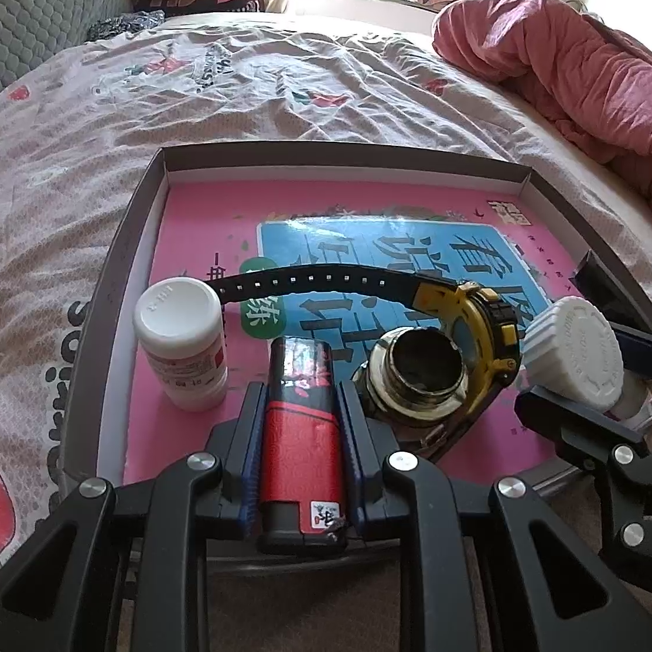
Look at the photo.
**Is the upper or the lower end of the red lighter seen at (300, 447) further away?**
upper

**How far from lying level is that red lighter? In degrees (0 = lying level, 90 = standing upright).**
12°

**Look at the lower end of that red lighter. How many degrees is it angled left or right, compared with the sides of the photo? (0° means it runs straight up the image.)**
right by 1°

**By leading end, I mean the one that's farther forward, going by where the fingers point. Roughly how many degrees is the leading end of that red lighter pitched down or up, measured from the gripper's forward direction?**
up by 23°

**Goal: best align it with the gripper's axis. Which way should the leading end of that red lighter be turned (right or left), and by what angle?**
turn it right by 1°

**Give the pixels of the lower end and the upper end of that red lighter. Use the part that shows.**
(303, 555) and (298, 336)

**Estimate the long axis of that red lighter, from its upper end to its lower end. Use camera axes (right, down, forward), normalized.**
x=0.07, y=0.67, z=-0.74

